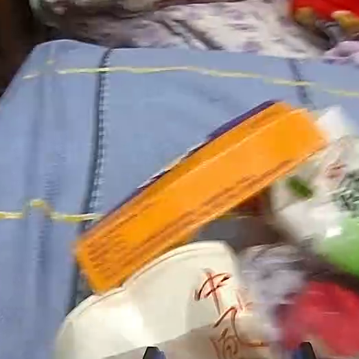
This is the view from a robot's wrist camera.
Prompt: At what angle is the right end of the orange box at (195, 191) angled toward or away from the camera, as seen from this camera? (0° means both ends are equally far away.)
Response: 11° away

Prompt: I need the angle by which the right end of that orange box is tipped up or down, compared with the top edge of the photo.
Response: 35° up

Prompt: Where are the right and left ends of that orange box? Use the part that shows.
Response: (312, 113) and (80, 273)

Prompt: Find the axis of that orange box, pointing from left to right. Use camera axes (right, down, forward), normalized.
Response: x=0.82, y=-0.56, z=0.16

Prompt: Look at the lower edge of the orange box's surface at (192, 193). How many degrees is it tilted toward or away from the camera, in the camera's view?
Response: 35° toward

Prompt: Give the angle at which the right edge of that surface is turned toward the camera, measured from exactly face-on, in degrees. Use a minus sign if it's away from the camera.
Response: 17

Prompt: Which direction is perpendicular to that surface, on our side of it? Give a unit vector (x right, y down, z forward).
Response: x=-0.26, y=-0.58, z=-0.77

